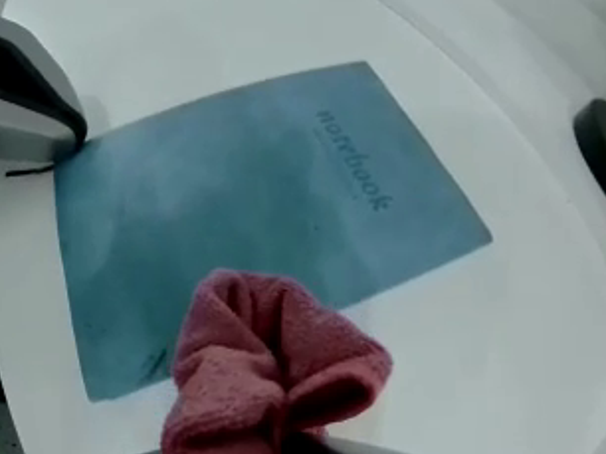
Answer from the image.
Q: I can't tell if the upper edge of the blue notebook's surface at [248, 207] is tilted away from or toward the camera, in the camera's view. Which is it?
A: away
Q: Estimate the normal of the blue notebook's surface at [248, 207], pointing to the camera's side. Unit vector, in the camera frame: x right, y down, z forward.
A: (0.12, -0.45, -0.89)
